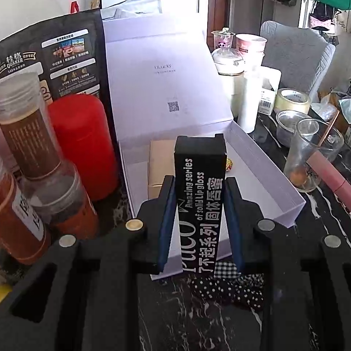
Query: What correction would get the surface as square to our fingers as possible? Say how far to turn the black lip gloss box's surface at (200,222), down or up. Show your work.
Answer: Normal (right, down, forward): (-0.11, 0.59, -0.80)
Fingers: (0.08, -0.47, 0.88)
Result: turn it up by 8 degrees
